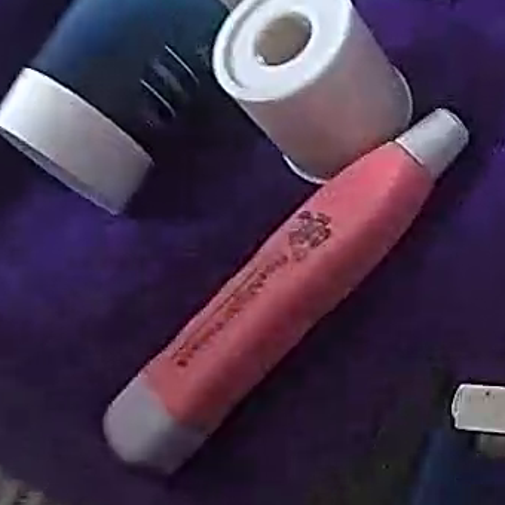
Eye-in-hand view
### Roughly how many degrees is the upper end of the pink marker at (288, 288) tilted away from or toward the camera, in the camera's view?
3° toward the camera

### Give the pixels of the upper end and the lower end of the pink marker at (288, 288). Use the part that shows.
(457, 117) and (126, 463)

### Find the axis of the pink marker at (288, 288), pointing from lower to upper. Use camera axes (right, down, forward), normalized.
[0.71, -0.71, -0.05]

